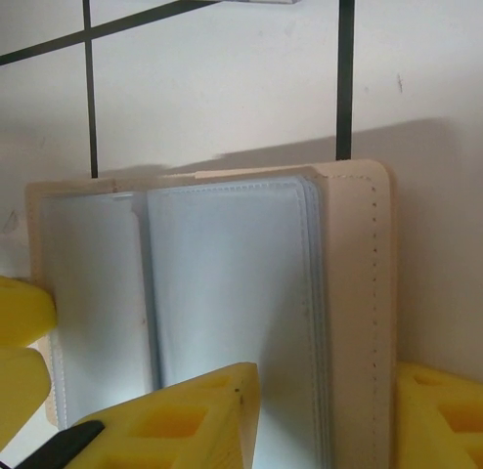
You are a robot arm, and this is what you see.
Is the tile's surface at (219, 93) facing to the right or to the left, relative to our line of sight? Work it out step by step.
Normal (right, down, forward): x=-0.63, y=0.09, z=-0.77
Result: left
